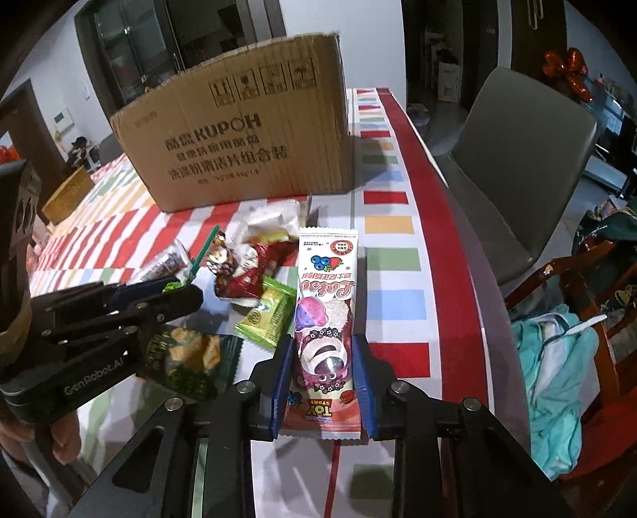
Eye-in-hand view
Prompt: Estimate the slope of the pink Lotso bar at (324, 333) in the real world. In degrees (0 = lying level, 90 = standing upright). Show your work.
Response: Ends: upper (328, 228); lower (319, 438)
Axis, lower to upper (right, down, forward): x=0.05, y=-0.83, z=0.56
Up: x=-0.15, y=-0.61, z=-0.78
Result: 4°

